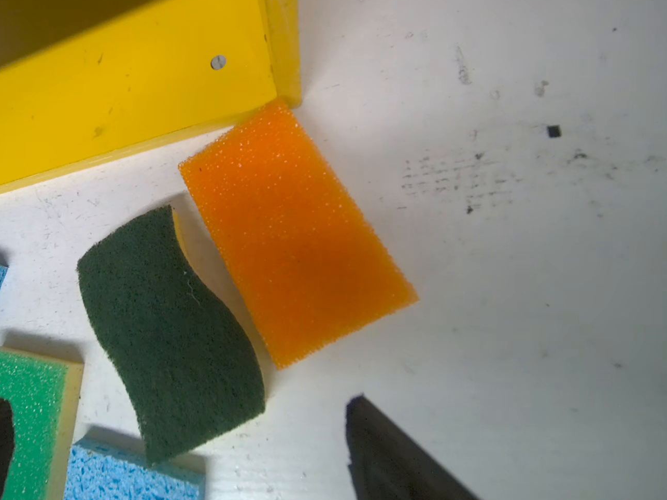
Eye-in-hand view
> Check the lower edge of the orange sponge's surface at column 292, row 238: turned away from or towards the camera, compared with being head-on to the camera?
Towards the camera.
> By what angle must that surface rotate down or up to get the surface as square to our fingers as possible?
Turn it down by 41 degrees.
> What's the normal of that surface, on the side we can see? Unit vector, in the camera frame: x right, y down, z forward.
(0.04, -0.14, -0.99)
